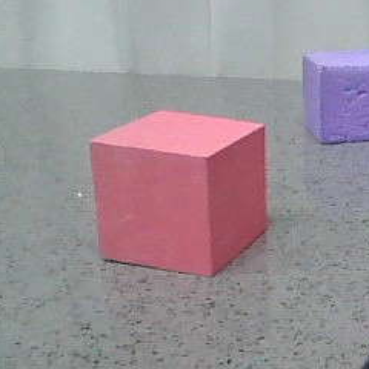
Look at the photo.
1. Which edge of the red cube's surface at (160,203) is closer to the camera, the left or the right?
The right edge.
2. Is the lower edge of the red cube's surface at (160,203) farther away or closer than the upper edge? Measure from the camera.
Farther away.
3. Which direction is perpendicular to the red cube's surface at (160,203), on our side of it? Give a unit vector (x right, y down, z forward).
(-0.52, 0.32, -0.79)
